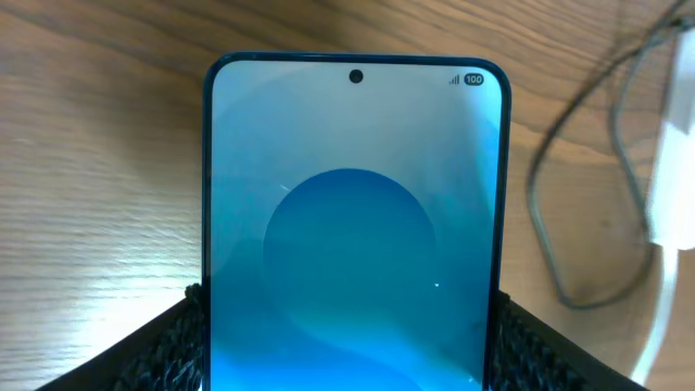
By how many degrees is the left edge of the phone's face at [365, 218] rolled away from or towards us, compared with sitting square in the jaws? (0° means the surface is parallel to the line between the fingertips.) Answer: towards us by 2 degrees
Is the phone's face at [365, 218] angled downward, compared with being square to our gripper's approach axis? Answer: no
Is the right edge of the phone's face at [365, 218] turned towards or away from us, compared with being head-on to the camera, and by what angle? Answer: away from us by 5 degrees
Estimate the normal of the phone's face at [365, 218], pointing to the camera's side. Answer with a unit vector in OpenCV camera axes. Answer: [0.03, 0.07, -1.00]
